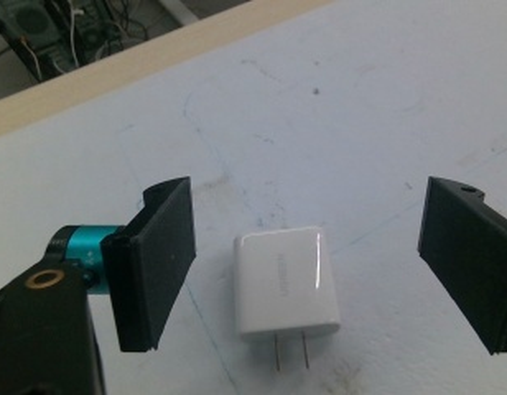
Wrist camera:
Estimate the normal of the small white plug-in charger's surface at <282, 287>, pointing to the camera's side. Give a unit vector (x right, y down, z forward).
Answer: (-0.10, -0.57, -0.82)
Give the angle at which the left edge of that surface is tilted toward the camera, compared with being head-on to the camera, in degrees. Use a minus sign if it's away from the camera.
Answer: -2
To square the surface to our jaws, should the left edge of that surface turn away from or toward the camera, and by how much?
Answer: Turn it 3° toward the camera.
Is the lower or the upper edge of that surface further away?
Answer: Upper.
